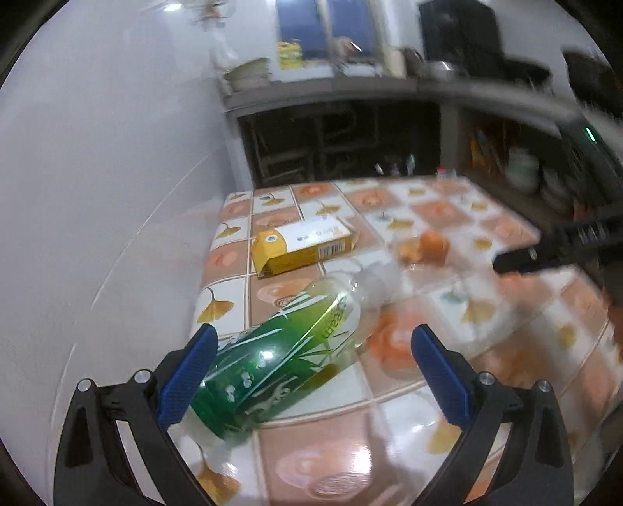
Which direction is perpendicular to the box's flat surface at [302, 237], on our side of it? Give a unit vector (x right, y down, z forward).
x=-0.10, y=-0.78, z=-0.61
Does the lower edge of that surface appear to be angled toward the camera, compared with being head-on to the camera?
Yes.
